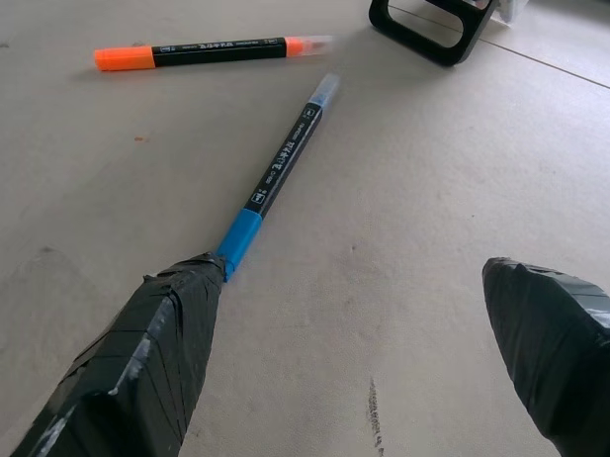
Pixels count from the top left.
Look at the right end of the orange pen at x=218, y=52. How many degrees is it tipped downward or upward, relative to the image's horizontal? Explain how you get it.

Ends: right x=331, y=43; left x=95, y=61
Result: 4° up

